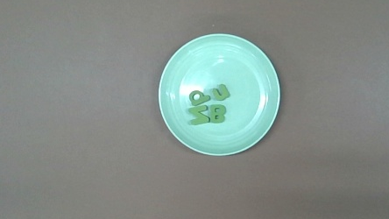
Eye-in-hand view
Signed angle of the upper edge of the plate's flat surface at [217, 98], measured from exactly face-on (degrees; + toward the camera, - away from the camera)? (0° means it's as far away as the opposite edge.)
-2
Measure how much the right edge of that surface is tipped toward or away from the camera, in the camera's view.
Toward the camera by 2 degrees
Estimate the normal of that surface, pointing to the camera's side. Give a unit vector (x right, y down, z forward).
[-0.10, 0.00, -1.00]
